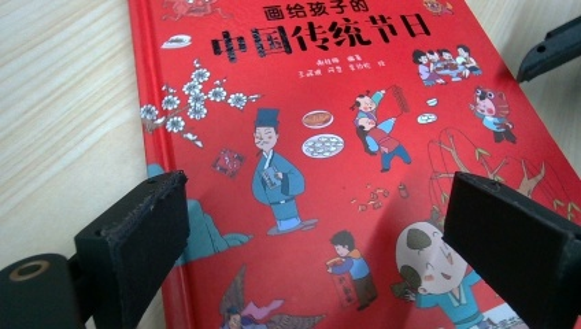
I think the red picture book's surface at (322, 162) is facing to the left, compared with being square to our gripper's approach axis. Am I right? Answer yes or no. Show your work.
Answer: Normal (right, down, forward): x=0.11, y=-0.36, z=-0.92
Fingers: x=0.00, y=-0.30, z=0.95
Result: no
